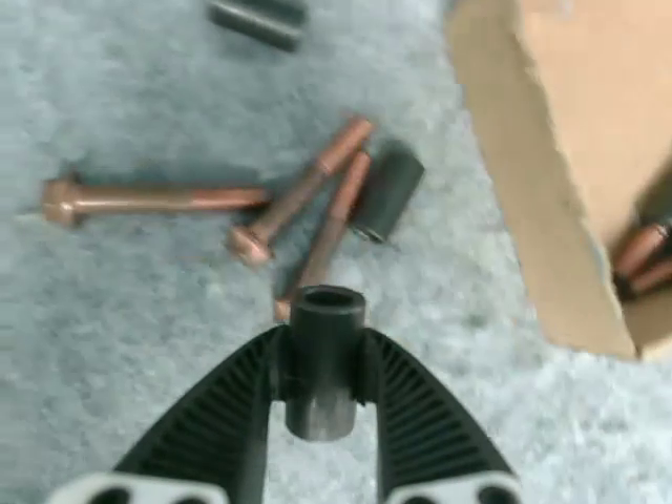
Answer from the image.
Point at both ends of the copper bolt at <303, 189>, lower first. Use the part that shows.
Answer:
<239, 257> and <368, 120>
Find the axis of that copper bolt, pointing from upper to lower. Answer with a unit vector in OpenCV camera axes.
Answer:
x=-0.64, y=0.73, z=-0.24
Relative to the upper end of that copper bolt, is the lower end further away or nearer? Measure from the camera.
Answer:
Nearer.
